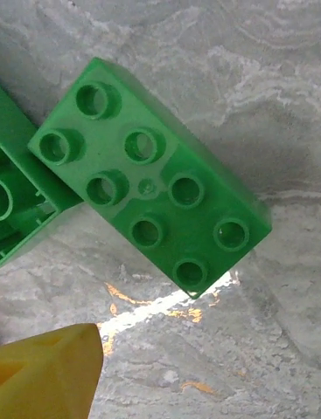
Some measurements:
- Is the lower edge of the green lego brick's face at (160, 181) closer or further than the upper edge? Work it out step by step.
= Normal (right, down, forward): (-0.30, 0.25, -0.92)
Result: further
